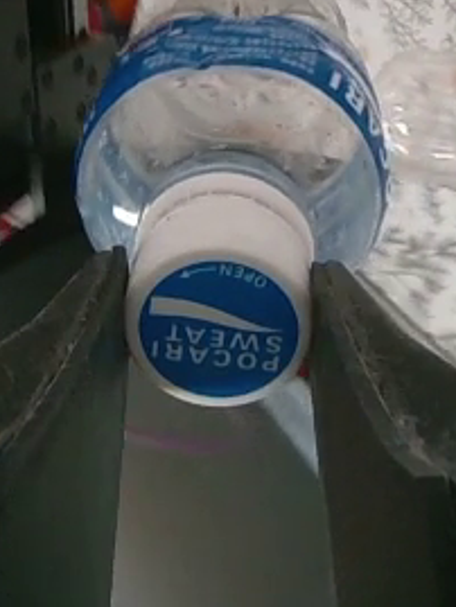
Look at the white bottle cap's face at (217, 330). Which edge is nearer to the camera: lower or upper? upper
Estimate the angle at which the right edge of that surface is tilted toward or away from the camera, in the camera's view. 1 deg away
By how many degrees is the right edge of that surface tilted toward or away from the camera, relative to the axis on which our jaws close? 2 deg away
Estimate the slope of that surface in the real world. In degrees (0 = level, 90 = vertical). 59 deg
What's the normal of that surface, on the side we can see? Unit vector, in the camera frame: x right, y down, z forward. x=0.02, y=0.45, z=-0.89
